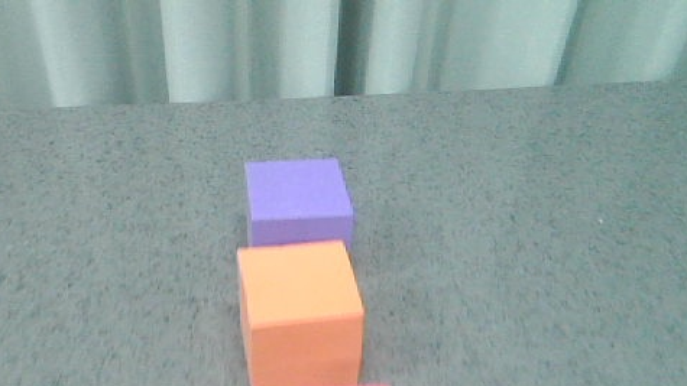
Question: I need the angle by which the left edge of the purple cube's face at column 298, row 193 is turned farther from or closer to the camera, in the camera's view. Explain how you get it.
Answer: Normal (right, down, forward): x=0.06, y=-0.81, z=-0.58
Result: closer by 2 deg

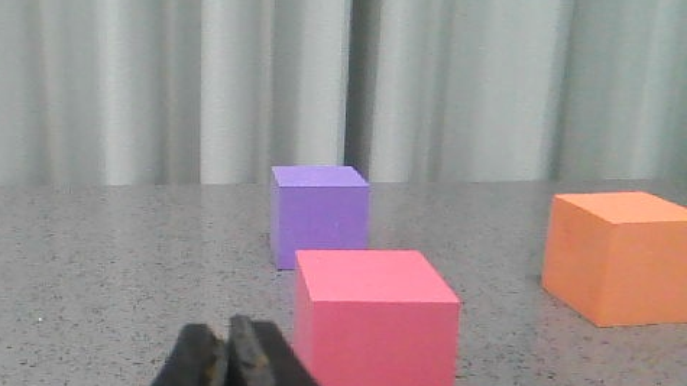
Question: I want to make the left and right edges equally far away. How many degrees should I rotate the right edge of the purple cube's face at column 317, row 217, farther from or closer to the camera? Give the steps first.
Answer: Normal (right, down, forward): x=0.15, y=0.28, z=-0.95
Result: turn it closer to the camera by 7 deg

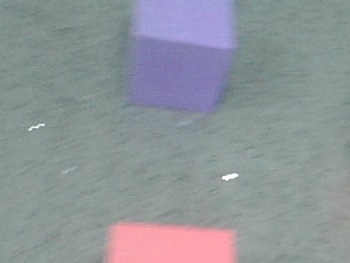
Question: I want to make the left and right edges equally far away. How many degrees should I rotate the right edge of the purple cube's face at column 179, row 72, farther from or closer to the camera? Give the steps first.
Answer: Normal (right, down, forward): x=0.07, y=0.75, z=-0.66
Result: turn it closer to the camera by 5 deg

